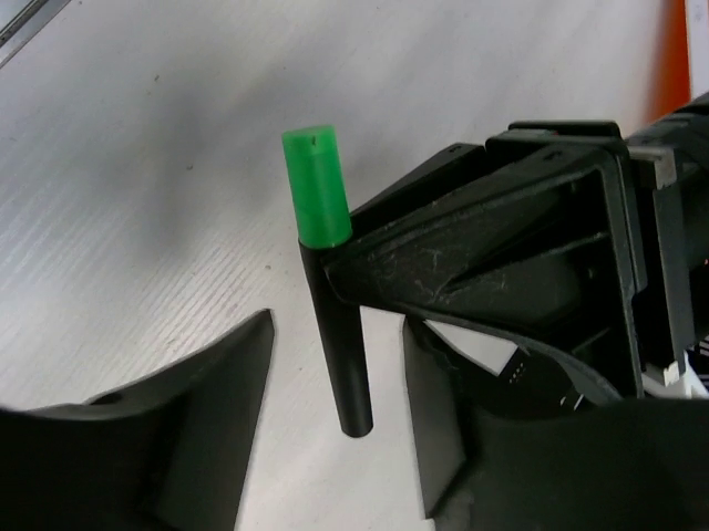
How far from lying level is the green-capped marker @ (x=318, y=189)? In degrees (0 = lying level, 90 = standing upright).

1 degree

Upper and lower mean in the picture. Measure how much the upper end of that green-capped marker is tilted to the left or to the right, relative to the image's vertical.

left by 10 degrees

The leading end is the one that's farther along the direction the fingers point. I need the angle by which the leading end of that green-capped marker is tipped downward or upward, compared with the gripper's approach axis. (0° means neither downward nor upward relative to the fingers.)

up by 64 degrees

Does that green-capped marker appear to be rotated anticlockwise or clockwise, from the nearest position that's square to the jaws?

anticlockwise

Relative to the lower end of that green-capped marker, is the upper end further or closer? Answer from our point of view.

closer

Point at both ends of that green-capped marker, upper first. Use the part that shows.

(x=308, y=127) and (x=328, y=248)

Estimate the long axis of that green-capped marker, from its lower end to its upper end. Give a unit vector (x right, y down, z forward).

[-0.13, -0.91, -0.40]

